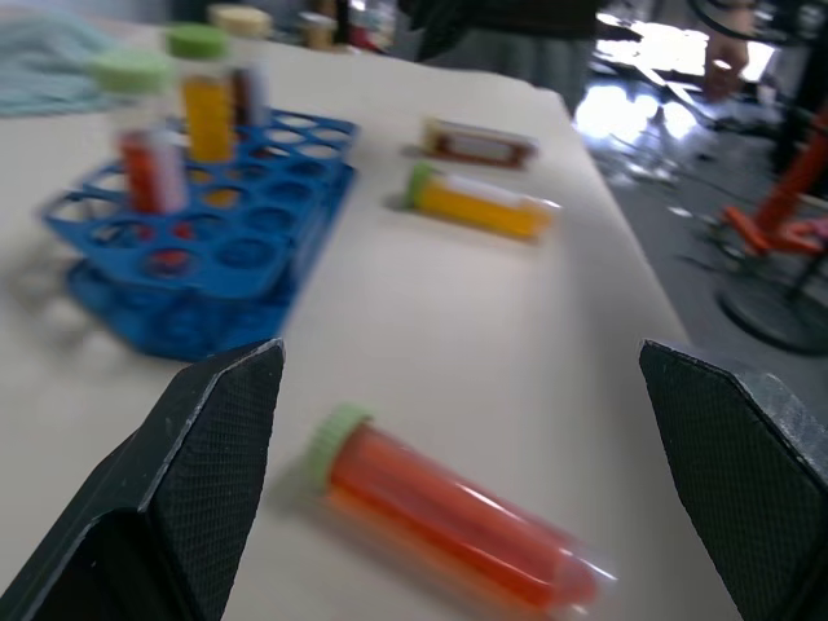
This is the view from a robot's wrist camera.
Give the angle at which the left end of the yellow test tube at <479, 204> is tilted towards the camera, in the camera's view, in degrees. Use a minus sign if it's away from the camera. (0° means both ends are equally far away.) -4
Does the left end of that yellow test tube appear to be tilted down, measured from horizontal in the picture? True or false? False.
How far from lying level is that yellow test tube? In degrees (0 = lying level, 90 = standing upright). 3 deg.
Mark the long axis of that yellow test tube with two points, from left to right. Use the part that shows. <409, 183> and <550, 226>
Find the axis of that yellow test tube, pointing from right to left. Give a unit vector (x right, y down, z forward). [-0.94, -0.32, 0.12]
